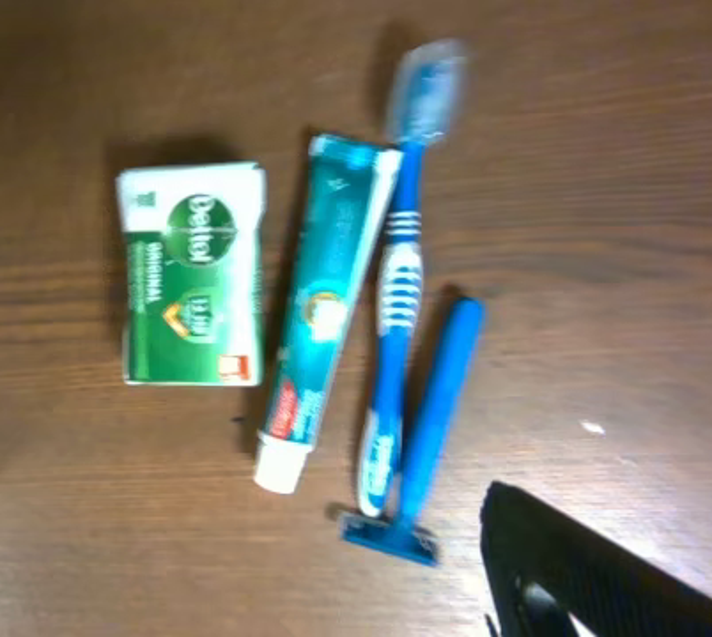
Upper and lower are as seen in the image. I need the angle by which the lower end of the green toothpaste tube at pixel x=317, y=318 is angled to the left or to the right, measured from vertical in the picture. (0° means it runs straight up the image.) 14 degrees left
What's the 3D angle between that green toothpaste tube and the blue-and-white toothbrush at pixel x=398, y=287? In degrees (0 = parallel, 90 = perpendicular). 11 degrees
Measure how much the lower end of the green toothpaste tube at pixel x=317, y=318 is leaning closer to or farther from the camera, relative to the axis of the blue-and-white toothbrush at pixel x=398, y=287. 7 degrees closer
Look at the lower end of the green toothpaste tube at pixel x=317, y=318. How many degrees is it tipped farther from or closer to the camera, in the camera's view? 0 degrees
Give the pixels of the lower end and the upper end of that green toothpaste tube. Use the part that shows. x=273, y=491 and x=362, y=139
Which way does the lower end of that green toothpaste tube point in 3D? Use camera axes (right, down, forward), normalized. x=-0.24, y=0.97, z=-0.02
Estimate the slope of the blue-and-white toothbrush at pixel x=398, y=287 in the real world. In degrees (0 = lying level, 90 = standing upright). 2 degrees
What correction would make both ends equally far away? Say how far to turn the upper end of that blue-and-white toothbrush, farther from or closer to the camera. Turn it 3 degrees farther from the camera
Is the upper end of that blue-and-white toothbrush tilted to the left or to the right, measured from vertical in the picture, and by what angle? 6 degrees right
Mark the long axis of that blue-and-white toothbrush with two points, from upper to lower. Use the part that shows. x=425, y=42 and x=372, y=517
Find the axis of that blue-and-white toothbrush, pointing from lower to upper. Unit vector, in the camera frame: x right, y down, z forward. x=0.10, y=-0.99, z=-0.11
